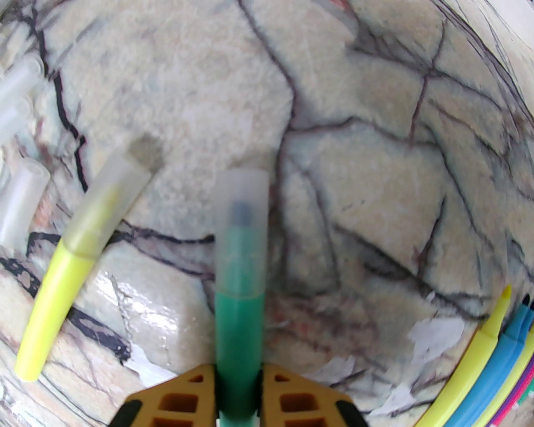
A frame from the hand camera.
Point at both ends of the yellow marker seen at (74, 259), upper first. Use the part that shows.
(149, 140) and (24, 382)
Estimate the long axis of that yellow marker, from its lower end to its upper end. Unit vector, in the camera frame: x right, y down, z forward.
(0.61, -0.79, 0.02)
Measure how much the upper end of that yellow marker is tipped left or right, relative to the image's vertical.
27 degrees right
